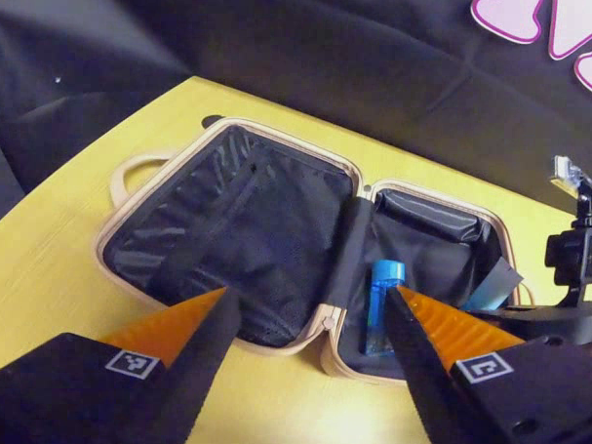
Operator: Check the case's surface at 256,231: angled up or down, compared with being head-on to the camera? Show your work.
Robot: Normal (right, down, forward): (0.21, -0.53, -0.82)
Result: Up.
